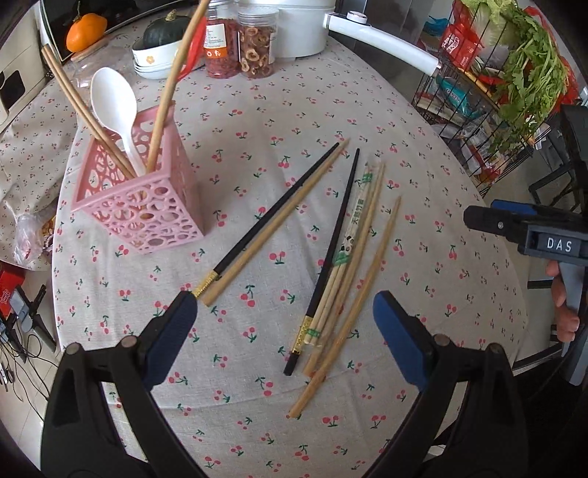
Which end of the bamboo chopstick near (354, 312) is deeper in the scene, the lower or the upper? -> the upper end
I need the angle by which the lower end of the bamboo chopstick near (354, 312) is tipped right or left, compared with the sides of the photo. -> 26 degrees left
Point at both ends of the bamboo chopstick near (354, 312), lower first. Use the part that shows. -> (291, 417) and (399, 196)
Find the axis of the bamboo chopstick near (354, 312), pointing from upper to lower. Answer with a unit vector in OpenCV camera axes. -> x=-0.49, y=0.79, z=-0.38
